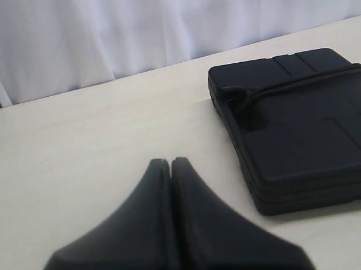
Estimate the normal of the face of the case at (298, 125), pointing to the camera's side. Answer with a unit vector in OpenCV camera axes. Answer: x=-0.13, y=-0.77, z=-0.62
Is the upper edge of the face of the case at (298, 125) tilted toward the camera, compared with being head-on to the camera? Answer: no
